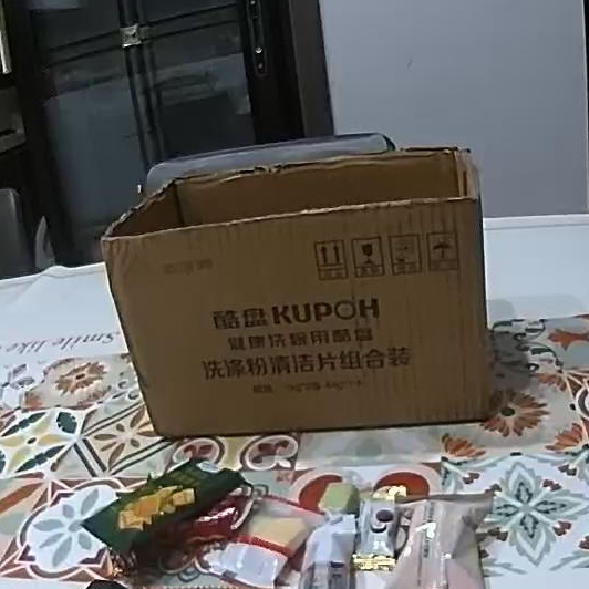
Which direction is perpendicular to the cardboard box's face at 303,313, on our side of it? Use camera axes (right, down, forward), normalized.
(-0.17, 0.43, -0.89)

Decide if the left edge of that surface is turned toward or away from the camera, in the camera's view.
away from the camera

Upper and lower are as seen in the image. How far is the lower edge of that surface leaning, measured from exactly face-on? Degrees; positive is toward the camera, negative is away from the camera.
-27

